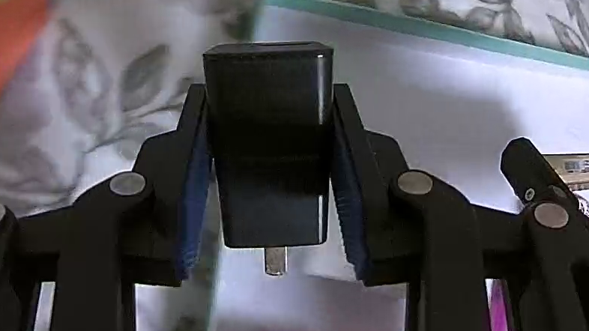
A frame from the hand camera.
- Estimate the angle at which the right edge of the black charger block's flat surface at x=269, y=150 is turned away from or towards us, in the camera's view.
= 7° away
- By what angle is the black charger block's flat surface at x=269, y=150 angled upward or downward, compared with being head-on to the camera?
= 20° down
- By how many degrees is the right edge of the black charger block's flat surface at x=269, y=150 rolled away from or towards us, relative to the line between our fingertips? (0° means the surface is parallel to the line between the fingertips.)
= 5° away
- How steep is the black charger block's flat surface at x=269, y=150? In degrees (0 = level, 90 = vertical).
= 26°
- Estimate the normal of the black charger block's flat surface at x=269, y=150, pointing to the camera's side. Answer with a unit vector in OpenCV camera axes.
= x=0.17, y=0.37, z=-0.91
